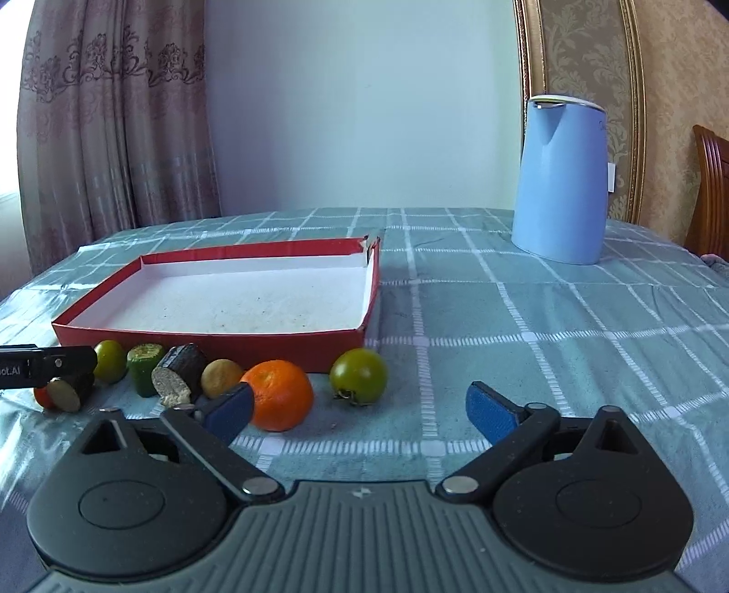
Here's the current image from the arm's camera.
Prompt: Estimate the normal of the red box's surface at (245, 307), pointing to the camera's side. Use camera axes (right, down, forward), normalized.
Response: (-0.03, -0.88, -0.48)

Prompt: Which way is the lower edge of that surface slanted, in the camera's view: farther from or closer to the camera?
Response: closer to the camera

